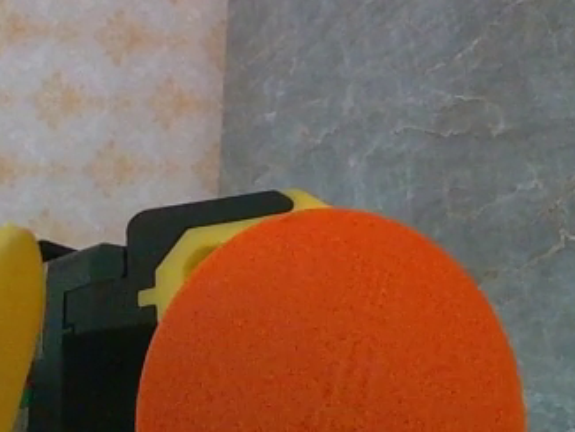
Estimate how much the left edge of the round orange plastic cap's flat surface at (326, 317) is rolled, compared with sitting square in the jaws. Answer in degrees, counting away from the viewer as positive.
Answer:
-5
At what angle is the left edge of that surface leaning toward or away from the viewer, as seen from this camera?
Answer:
Toward by 6 degrees.
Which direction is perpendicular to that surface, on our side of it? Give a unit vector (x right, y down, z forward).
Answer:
(0.05, -0.26, -0.96)
